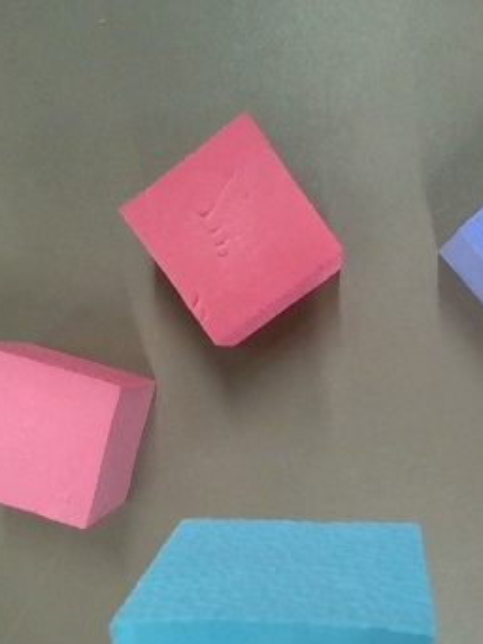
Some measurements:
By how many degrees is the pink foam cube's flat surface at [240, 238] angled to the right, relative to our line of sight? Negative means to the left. -6
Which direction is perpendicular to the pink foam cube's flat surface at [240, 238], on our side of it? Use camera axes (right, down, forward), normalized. [-0.11, -0.03, -0.99]
